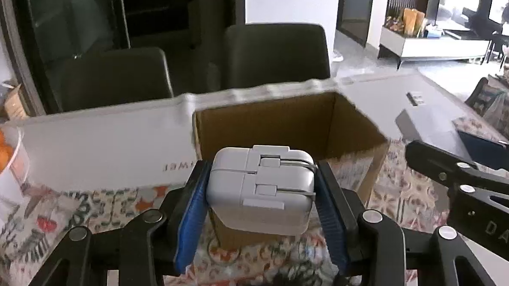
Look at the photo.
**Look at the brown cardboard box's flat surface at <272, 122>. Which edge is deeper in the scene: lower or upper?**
lower

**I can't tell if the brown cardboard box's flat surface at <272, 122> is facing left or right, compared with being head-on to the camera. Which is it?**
right

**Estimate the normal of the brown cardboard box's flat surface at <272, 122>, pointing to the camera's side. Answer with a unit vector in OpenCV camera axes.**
(0.26, 0.59, -0.76)

